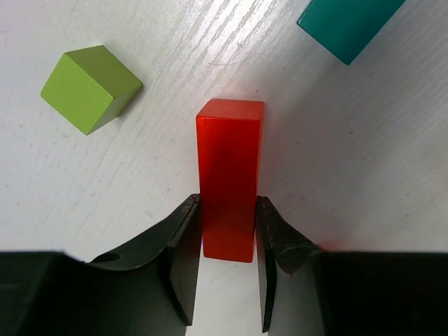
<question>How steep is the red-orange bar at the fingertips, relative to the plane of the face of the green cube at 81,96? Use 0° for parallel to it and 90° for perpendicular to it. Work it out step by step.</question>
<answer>Ends: lower 228,261; upper 230,99
Axis, upper to lower (right, down, forward): [0.00, 0.85, 0.52]
Other normal: [-0.21, 0.46, -0.86]
Result: 3 deg</answer>
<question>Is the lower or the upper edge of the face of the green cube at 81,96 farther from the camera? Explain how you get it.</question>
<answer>Normal (right, down, forward): [-0.21, 0.46, -0.86]
Result: The lower edge</answer>
